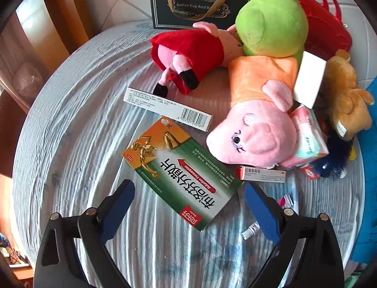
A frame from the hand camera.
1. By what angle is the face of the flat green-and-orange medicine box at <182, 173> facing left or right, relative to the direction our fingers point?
Right by 1 deg.
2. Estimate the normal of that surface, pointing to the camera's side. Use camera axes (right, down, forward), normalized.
x=0.03, y=-0.33, z=-0.94
